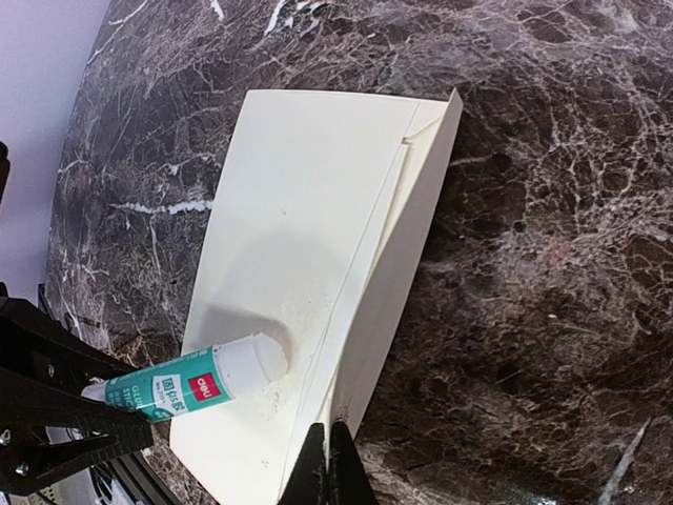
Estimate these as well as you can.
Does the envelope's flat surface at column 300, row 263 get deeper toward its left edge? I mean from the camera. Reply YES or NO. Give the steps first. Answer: Normal (right, down, forward): [-0.56, -0.08, -0.83]
Result: YES
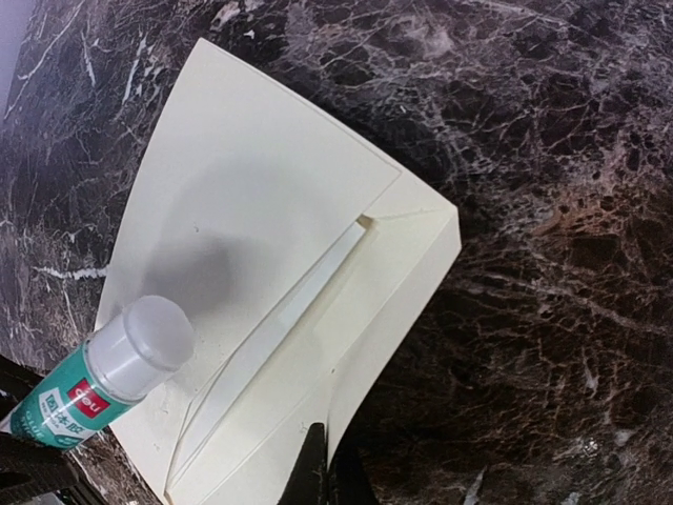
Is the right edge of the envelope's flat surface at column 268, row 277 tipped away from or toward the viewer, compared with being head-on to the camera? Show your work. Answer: Normal (right, down, forward): [-0.46, 0.03, -0.89]
Result: toward
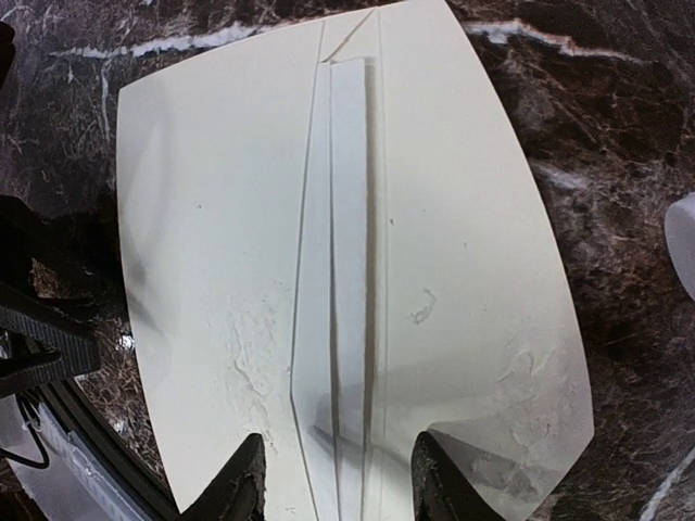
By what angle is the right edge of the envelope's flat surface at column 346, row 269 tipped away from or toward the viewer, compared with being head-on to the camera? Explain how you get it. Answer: Normal (right, down, forward): [-0.38, 0.15, -0.92]
Result: 23° toward
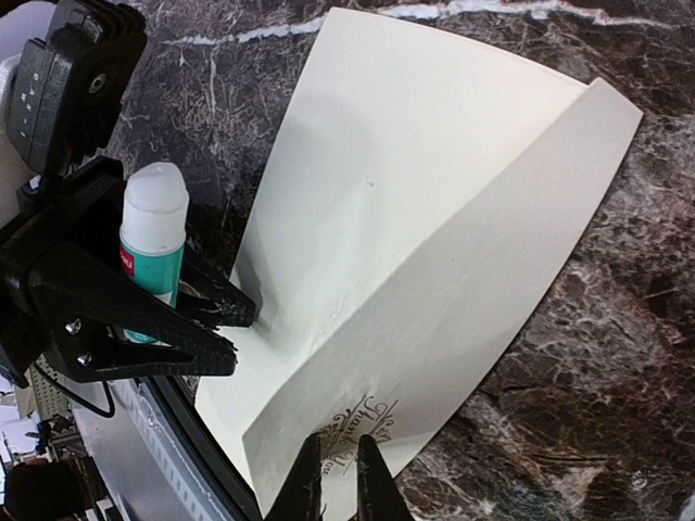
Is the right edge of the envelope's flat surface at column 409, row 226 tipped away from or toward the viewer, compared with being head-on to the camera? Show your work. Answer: Normal (right, down, forward): [-0.61, 0.04, -0.79]
Result: toward
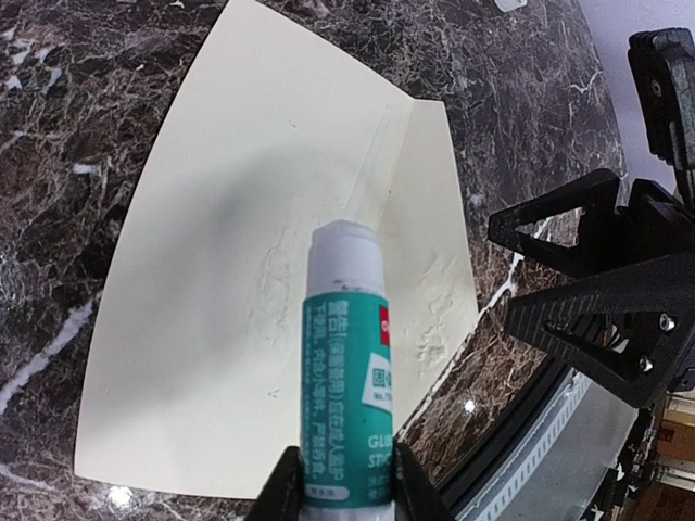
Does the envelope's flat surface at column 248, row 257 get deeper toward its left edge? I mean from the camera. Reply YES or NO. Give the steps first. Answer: Normal (right, down, forward): [0.56, 0.03, -0.83]
Result: NO
